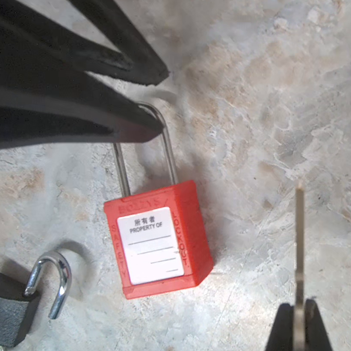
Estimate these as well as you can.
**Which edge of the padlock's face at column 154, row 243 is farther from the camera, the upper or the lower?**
lower

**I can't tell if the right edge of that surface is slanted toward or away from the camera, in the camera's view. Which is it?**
toward

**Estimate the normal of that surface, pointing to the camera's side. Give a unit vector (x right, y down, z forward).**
x=-0.48, y=0.13, z=-0.87

